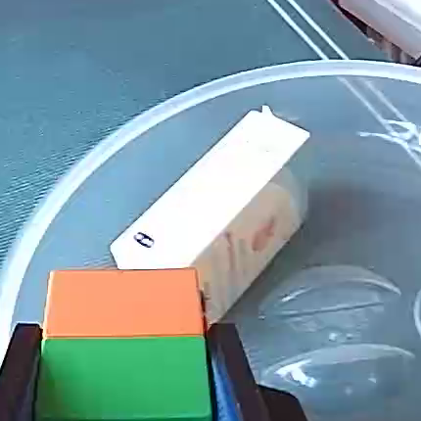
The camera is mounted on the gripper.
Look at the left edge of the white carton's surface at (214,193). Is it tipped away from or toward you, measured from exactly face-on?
away from me

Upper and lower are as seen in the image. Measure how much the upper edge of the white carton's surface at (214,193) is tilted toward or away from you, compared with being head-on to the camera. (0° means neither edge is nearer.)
away from me by 42°

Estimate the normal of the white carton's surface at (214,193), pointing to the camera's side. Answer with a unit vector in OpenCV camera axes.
x=-0.11, y=-0.64, z=-0.76

